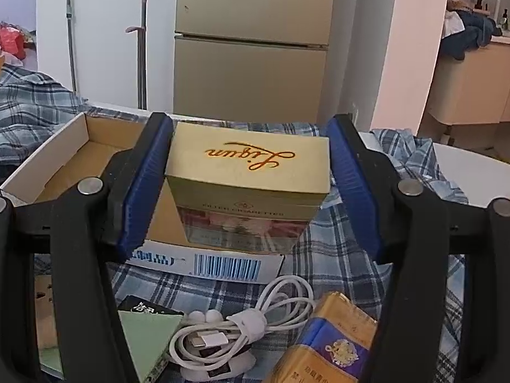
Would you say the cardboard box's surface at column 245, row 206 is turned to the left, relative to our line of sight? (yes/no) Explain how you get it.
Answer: Normal (right, down, forward): (-0.08, 0.90, -0.43)
Result: yes
